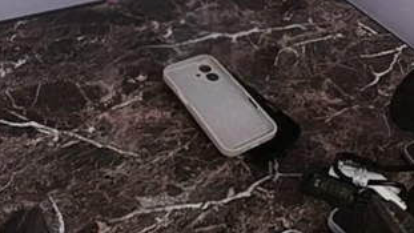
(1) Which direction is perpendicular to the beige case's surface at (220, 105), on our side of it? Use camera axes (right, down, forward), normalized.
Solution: x=0.15, y=-0.69, z=-0.71
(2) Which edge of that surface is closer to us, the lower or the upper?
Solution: The lower edge.
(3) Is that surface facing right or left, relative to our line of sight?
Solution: Right.
